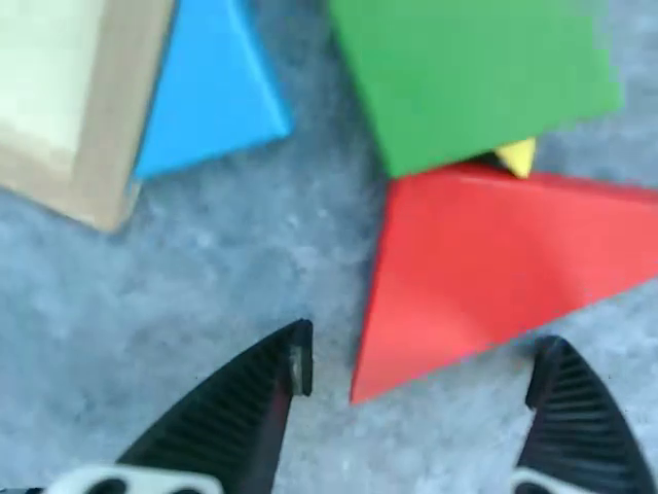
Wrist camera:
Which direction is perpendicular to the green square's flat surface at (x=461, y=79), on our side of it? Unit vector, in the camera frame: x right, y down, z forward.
(-0.12, 0.50, -0.86)

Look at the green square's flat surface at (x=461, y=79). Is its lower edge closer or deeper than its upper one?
Deeper

